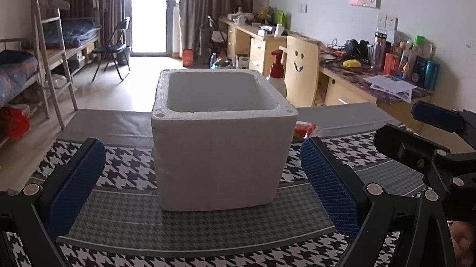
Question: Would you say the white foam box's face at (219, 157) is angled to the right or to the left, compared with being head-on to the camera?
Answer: Right.

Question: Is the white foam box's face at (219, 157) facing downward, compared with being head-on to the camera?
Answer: Yep.

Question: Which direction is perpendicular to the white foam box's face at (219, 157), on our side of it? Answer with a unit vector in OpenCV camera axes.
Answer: (0.23, 0.55, -0.80)

